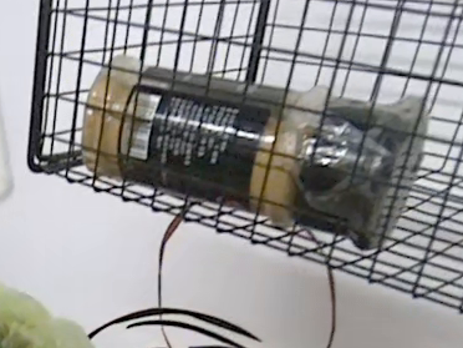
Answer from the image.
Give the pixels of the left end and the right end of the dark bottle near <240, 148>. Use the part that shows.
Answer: <83, 109> and <409, 190>
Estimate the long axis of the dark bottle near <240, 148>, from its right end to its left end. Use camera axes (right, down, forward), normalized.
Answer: (-0.90, -0.26, 0.34)
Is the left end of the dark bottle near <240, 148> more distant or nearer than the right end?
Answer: more distant
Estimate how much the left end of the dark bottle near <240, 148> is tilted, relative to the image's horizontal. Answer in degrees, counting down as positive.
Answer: -14
